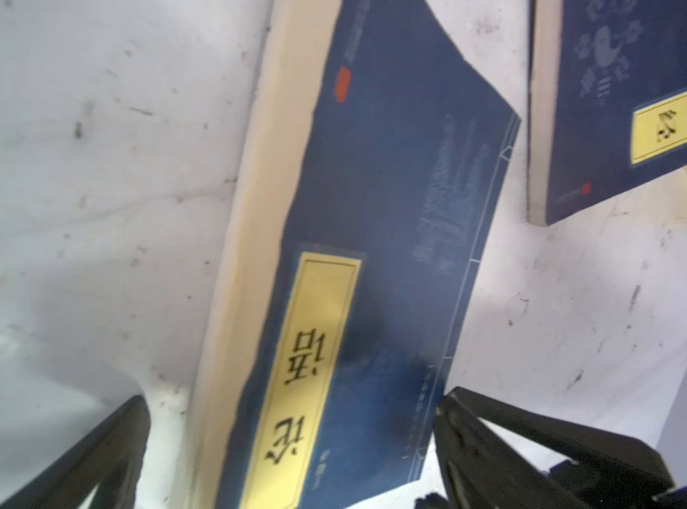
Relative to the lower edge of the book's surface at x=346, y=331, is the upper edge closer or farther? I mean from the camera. closer
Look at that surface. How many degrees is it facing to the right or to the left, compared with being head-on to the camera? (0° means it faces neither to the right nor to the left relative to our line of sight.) 42° to the right
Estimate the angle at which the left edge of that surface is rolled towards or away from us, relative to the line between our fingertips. 28° towards us
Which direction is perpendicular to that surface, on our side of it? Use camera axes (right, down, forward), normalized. x=0.61, y=0.20, z=-0.76
